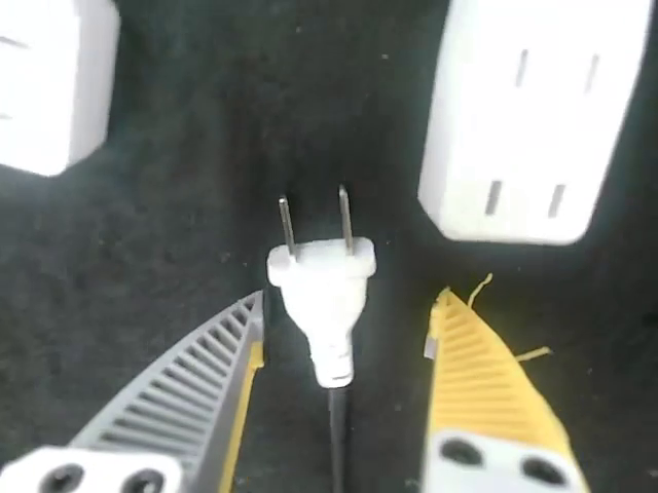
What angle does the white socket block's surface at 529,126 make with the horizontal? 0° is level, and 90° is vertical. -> 4°.
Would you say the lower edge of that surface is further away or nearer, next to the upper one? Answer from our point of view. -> Further away.
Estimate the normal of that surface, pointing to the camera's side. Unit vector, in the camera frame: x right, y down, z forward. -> (0.00, 0.44, -0.90)
